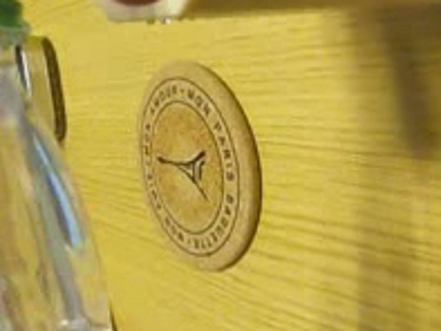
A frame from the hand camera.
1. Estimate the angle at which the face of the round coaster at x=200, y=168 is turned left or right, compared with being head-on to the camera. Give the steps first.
Normal (right, down, forward): (-0.84, 0.13, -0.53)
Result: 59° left
